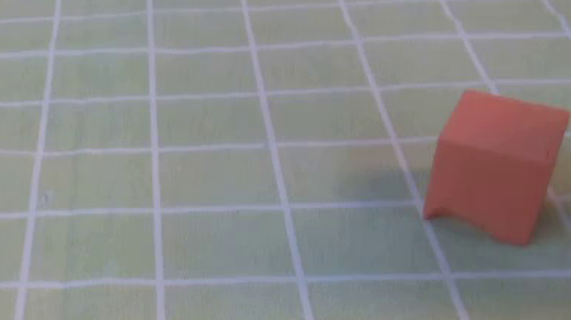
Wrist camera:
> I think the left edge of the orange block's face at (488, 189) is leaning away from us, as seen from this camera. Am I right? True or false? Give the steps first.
Normal (right, down, forward): [-0.37, 0.51, -0.78]
Result: true
